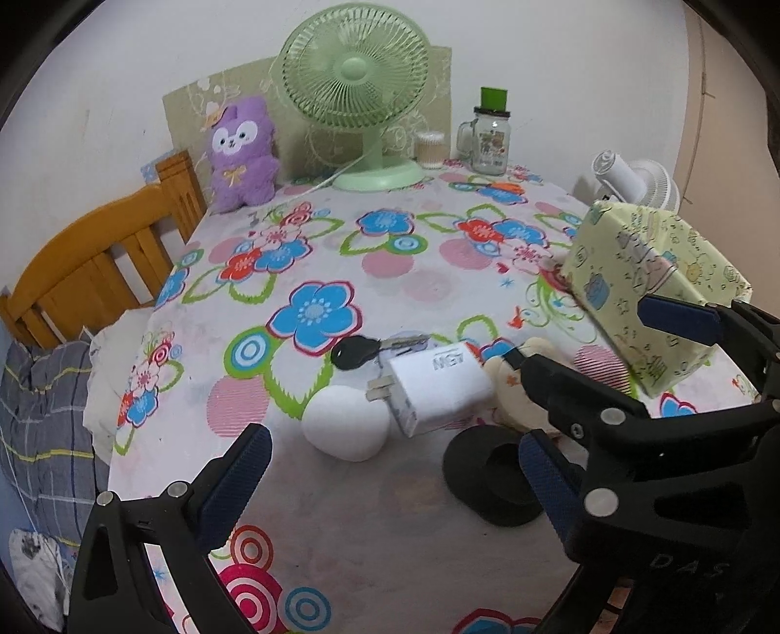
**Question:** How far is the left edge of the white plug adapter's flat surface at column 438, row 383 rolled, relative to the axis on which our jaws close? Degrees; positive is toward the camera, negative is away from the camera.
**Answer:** 7

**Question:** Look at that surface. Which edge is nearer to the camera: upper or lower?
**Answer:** the lower edge

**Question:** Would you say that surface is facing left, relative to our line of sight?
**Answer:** no

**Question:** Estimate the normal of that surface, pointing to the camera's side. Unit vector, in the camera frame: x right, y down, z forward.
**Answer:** [0.14, -0.74, -0.65]

